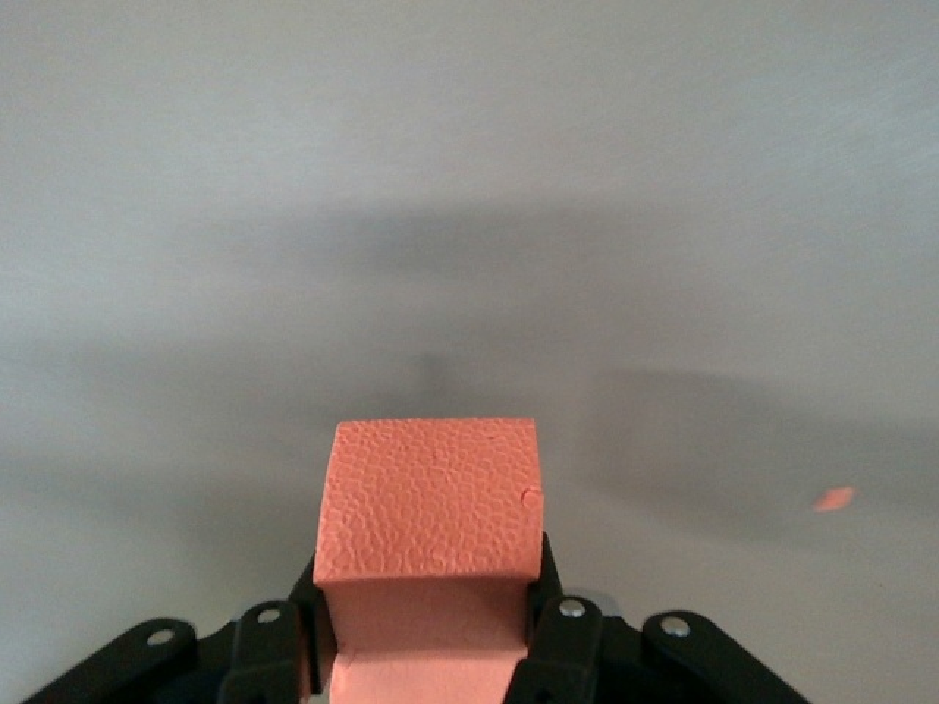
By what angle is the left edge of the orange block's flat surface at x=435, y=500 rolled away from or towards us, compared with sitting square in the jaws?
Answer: 0°
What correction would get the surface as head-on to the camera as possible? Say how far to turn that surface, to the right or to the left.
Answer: Turn it 3° right
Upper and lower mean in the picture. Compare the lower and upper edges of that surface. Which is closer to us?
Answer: Lower
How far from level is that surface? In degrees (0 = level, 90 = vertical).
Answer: 63°
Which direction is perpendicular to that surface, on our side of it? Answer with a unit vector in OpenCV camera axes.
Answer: (-0.01, -0.72, -0.69)
